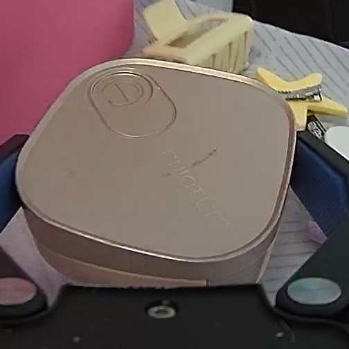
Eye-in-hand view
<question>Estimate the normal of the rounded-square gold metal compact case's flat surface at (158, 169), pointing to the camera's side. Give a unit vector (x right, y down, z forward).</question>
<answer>[-0.01, -0.64, -0.77]</answer>
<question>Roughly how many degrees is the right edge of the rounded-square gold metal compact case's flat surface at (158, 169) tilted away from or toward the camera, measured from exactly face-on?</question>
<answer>2° toward the camera</answer>
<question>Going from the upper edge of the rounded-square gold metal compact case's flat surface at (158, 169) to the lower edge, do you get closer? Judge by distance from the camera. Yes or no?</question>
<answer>yes</answer>
